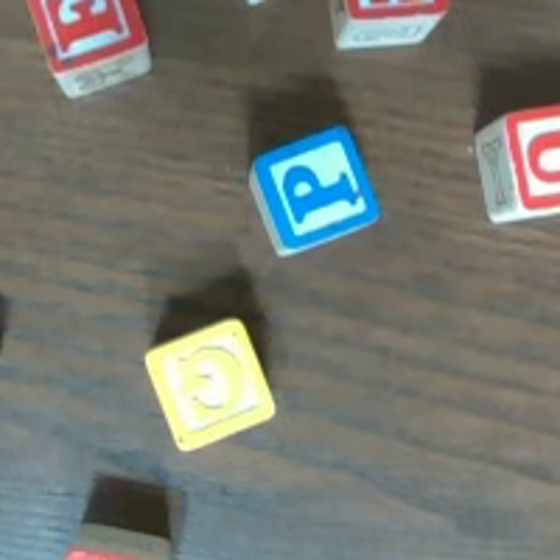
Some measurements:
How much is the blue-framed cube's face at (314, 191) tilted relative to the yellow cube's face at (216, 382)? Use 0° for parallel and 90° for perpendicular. 3°
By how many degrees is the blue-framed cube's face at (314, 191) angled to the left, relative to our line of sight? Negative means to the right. -7
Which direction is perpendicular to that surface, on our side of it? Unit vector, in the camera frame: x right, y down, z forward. x=0.08, y=-0.02, z=-1.00
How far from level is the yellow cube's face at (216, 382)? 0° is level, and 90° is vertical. 3°
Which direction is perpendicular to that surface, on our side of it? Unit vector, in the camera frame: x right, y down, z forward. x=0.05, y=0.01, z=-1.00
